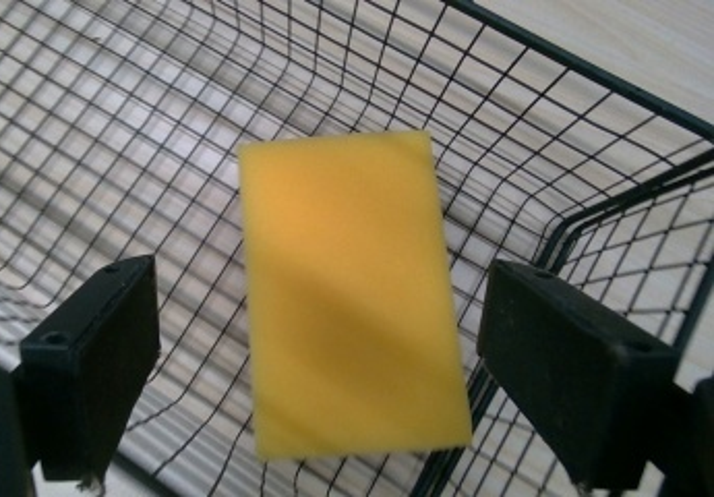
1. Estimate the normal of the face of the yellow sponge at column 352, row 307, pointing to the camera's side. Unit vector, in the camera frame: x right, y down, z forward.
(0.15, -0.22, -0.96)
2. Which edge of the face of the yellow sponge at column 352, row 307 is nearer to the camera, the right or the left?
left
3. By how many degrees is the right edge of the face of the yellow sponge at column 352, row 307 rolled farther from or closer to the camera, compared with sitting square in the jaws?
2 degrees closer
